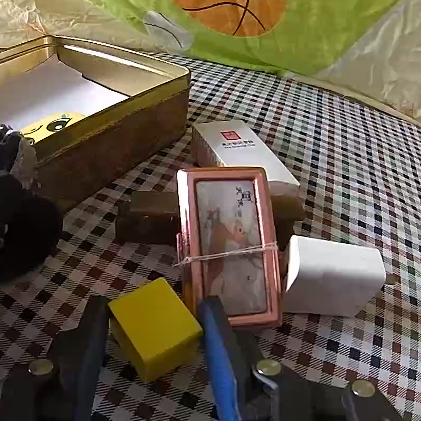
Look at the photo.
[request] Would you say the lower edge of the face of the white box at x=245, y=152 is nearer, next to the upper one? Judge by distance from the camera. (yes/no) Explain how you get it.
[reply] Normal (right, down, forward): (0.14, -0.72, -0.68)
Result: Yes
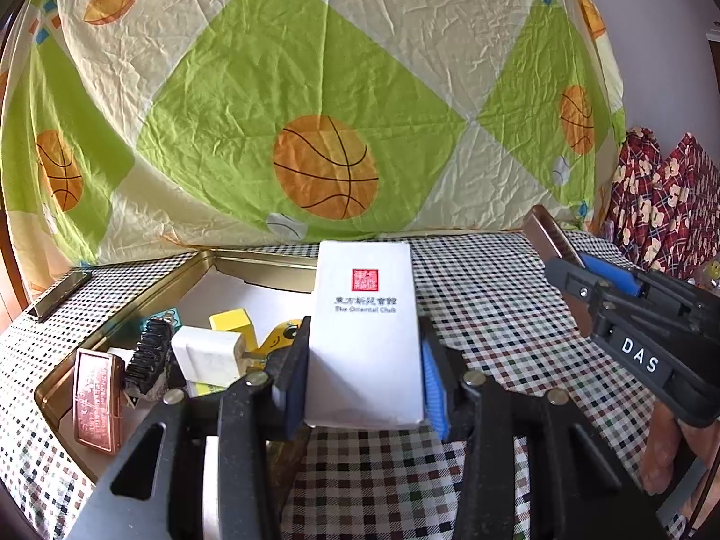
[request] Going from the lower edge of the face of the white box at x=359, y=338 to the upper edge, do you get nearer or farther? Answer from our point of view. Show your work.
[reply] Normal (right, down, forward): (0.03, -0.54, -0.84)
Result: Farther
